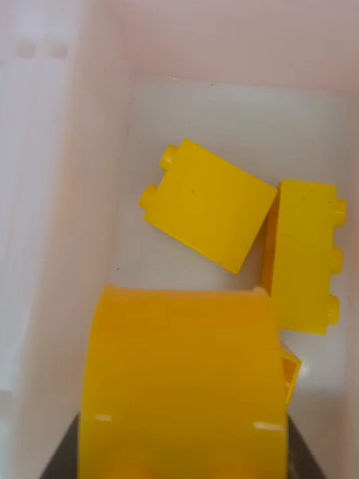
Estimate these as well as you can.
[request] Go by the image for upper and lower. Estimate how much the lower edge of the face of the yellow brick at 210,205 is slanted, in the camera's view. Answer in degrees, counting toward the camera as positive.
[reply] 3
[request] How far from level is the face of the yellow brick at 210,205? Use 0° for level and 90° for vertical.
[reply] 7°.
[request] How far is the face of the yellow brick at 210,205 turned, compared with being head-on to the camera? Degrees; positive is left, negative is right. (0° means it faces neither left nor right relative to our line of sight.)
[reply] 3
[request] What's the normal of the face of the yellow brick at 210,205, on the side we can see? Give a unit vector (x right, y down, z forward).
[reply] x=-0.11, y=0.01, z=-0.99
